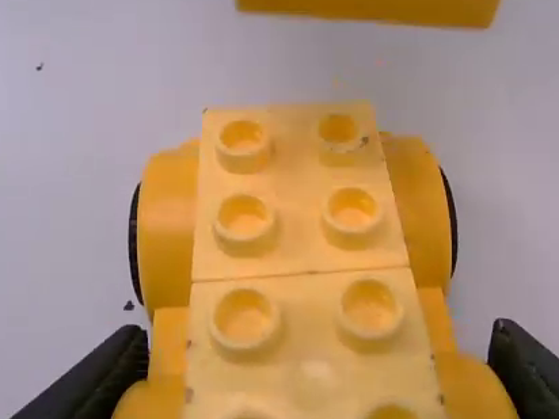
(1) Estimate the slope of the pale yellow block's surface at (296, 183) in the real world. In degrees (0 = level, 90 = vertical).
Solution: 1 deg
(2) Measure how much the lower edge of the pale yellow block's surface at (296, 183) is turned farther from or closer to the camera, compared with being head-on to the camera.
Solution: 38 deg closer
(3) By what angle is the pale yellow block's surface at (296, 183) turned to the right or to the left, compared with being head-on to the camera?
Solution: 2 deg left
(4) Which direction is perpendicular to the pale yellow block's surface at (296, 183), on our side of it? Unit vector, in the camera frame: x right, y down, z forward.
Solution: [-0.05, -0.58, -0.81]
